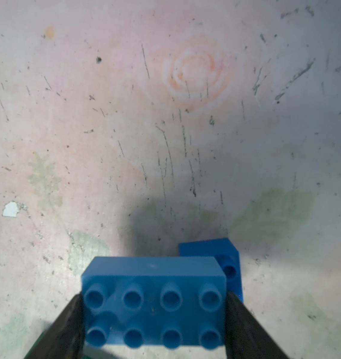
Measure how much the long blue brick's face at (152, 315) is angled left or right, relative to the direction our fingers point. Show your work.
Normal (right, down, forward): (0.09, 0.03, -1.00)
Fingers: (-0.09, -0.42, 0.90)
Result: 0°
